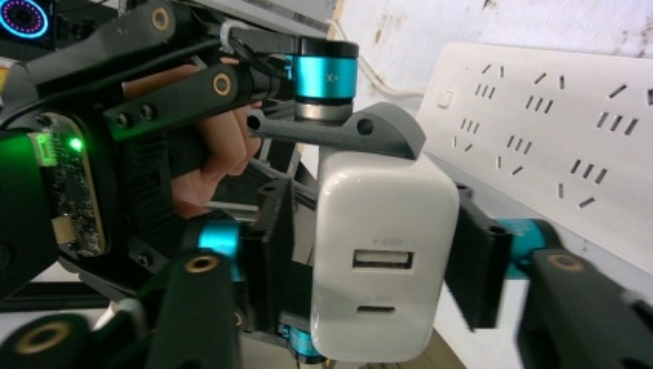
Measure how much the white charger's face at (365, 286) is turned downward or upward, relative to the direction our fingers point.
5° downward.
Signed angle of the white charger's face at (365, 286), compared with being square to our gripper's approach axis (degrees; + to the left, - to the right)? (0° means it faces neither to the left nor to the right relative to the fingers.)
4
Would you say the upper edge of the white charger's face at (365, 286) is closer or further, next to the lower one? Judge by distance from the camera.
Closer.
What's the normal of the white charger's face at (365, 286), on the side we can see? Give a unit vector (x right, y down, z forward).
[-0.06, 0.38, -0.92]
